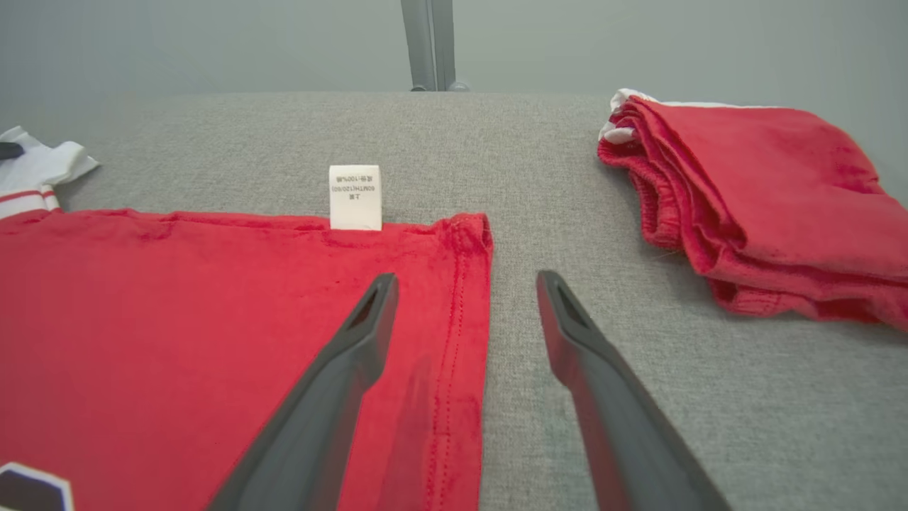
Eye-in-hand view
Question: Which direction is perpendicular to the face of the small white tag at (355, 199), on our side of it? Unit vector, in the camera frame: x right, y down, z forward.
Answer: (-0.01, 0.25, -0.97)

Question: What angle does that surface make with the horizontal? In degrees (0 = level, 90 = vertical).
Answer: 53°.

